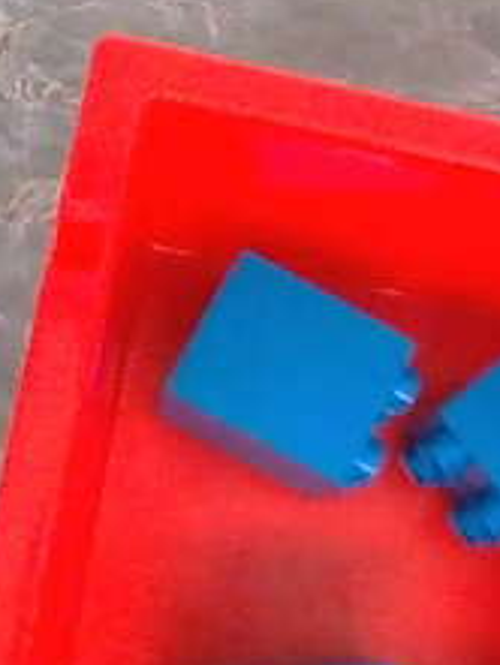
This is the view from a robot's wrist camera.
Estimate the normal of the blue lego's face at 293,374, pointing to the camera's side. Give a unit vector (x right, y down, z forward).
x=0.12, y=-0.20, z=-0.97

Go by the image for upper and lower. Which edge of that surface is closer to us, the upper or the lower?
lower

